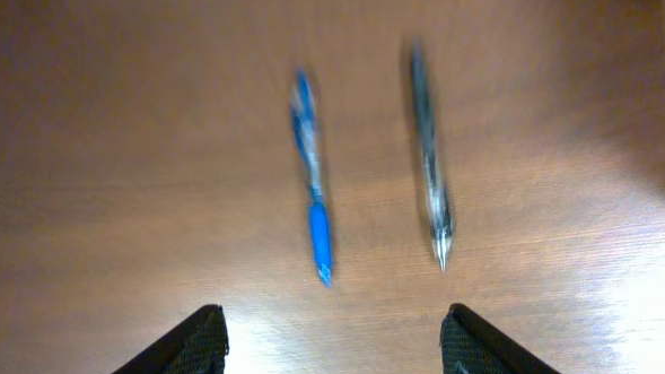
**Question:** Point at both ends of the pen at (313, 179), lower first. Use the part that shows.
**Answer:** (327, 285) and (298, 69)

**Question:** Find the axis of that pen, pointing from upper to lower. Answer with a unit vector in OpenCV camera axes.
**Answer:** [0.14, 0.99, 0.00]

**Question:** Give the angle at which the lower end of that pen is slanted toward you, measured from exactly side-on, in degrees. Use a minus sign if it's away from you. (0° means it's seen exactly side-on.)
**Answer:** 2

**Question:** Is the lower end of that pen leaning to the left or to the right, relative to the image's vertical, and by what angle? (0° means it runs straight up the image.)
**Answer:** right by 8 degrees

